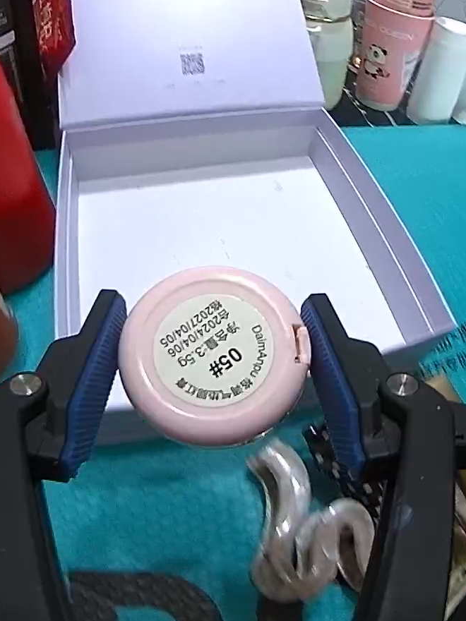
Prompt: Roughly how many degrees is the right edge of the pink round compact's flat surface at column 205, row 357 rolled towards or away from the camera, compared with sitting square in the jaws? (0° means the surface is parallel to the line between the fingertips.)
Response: 3° towards

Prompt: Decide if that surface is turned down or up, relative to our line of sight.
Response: up

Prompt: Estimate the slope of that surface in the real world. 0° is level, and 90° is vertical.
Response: 9°

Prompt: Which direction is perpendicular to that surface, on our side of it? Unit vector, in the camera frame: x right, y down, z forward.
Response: [0.01, -0.37, -0.93]

